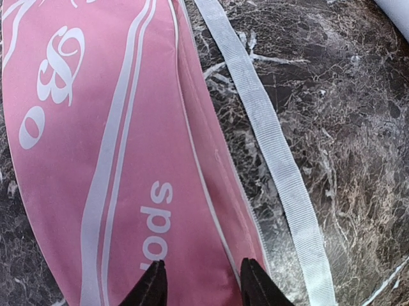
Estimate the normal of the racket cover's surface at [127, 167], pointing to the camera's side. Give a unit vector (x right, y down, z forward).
x=0.01, y=-0.21, z=-0.98
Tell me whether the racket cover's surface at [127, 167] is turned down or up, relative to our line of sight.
Up
